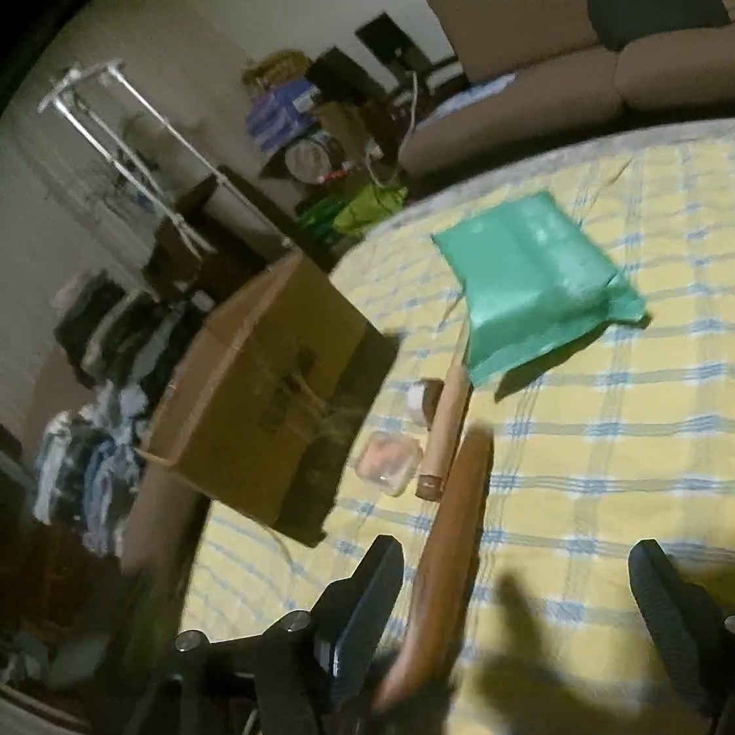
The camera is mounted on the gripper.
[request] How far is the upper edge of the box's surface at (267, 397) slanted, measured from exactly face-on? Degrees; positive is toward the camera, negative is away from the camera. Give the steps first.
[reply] Normal (right, down, forward): x=0.65, y=-0.10, z=-0.75
Result: -4
